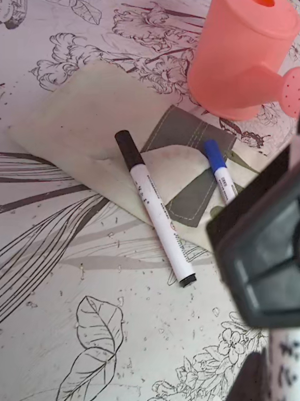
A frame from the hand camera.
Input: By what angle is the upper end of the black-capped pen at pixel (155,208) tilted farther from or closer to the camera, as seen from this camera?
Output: 20 degrees farther.
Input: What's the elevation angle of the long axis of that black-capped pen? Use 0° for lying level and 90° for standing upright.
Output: 6 degrees.
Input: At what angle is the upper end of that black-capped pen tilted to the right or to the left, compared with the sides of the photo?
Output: 24 degrees left.
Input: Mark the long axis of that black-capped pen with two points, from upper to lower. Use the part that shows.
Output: (120,130) and (188,284)
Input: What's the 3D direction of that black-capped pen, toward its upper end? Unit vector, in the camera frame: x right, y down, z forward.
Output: (-0.38, -0.86, 0.35)
